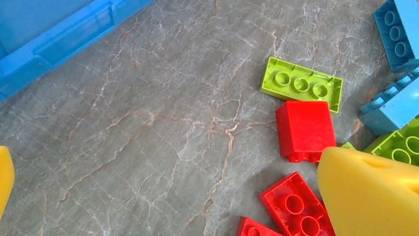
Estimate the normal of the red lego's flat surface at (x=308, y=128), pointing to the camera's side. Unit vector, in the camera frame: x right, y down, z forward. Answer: [0.09, -0.24, -0.97]
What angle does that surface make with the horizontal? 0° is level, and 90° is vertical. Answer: 1°
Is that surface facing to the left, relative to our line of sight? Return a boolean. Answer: false
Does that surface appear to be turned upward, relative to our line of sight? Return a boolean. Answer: true
